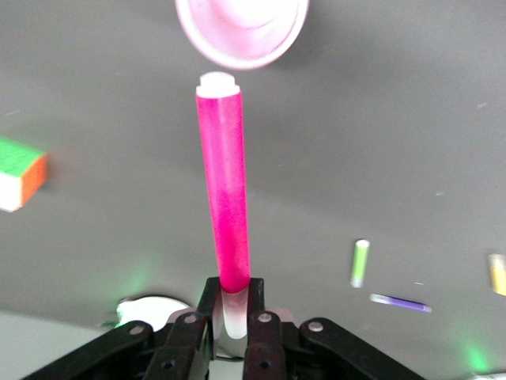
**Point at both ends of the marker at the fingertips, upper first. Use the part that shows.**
(x=216, y=72) and (x=239, y=338)

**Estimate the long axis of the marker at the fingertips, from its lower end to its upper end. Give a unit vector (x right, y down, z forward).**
(-0.03, -0.84, -0.54)

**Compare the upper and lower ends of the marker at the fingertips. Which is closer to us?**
upper

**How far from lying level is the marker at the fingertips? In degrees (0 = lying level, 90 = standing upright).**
8 degrees

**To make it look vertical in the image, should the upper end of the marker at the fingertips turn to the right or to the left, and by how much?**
turn it right by 5 degrees

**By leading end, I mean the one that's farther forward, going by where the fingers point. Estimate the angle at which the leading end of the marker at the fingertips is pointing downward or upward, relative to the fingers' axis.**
down by 61 degrees

